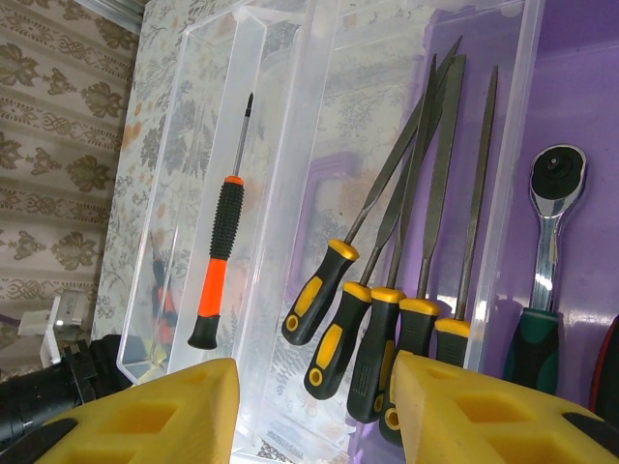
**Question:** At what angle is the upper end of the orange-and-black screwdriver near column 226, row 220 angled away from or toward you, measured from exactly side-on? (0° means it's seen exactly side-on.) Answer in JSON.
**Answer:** {"direction": "away", "degrees": 7}

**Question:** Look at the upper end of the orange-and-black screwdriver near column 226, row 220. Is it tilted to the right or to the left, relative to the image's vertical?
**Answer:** right

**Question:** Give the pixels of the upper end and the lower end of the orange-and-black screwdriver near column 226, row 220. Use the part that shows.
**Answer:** column 251, row 93 and column 202, row 348

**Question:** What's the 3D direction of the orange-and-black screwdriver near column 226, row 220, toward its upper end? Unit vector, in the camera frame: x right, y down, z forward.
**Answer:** [0.17, -0.98, 0.11]

